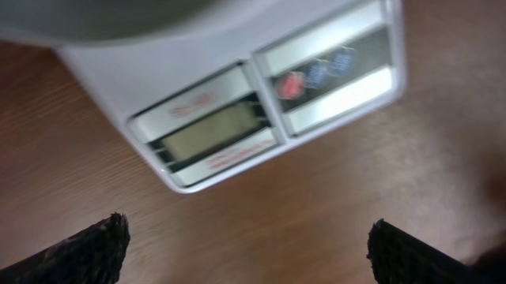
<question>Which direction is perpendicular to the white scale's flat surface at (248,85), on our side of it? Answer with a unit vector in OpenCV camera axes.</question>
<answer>(0.16, 0.50, -0.85)</answer>
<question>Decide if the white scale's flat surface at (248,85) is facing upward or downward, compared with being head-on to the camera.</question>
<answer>Down</answer>
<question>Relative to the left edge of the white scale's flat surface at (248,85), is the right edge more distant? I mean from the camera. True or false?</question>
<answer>True</answer>
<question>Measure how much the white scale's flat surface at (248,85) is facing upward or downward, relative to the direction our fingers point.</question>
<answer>4° down</answer>
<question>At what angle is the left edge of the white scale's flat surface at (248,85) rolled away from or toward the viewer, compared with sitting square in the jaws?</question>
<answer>10° toward</answer>
